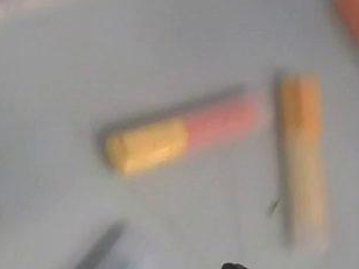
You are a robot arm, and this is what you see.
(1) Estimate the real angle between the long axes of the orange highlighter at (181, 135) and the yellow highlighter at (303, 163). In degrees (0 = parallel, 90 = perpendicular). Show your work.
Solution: Ends: right (259, 108); left (107, 160)
Axis, left to right (right, down, forward): [0.73, -0.24, 0.64]
Other ends: upper (296, 75); lower (310, 251)
Other axis, lower to upper: [-0.05, -0.95, 0.32]
Result: 66 deg
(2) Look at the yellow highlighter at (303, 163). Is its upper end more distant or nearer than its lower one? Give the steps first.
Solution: Ends: upper (296, 75); lower (310, 251)
Axis, lower to upper (right, down, forward): [-0.05, -0.95, 0.32]
Result: More distant
